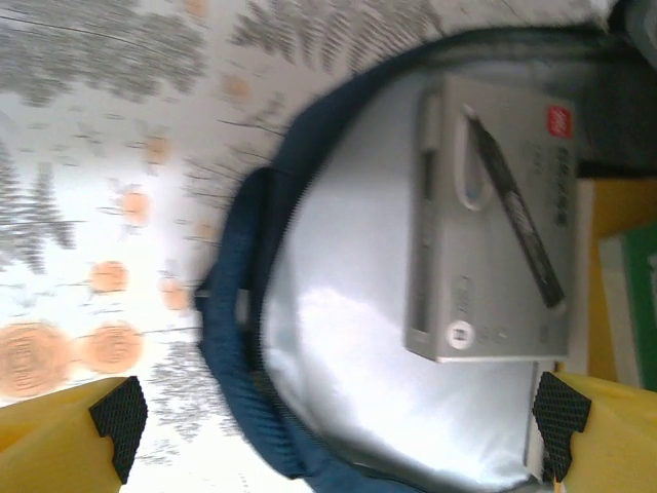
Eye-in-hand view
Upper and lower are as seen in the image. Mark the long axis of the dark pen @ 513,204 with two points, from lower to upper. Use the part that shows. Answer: 559,306 and 468,106
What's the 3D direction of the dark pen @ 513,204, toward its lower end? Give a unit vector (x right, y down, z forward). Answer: x=0.44, y=0.90, z=0.05
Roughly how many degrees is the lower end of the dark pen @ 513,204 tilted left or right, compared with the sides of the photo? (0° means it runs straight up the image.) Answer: right by 24 degrees
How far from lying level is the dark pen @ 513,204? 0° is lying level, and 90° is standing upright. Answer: 0 degrees
